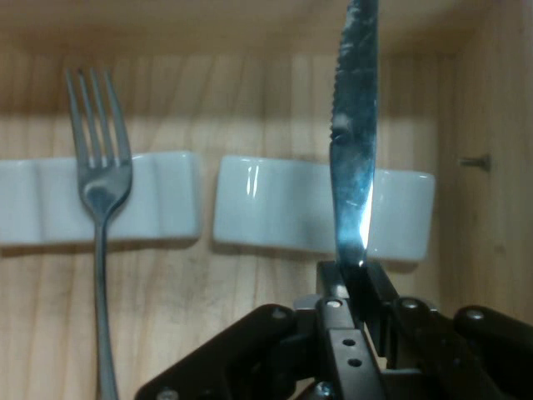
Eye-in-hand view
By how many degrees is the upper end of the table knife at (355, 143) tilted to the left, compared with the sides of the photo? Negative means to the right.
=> -3
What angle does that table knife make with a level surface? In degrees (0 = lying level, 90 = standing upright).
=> 13 degrees
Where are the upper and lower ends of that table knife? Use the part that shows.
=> (362, 0) and (349, 276)
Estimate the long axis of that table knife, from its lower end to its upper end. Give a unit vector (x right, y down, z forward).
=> x=0.03, y=-0.99, z=-0.10
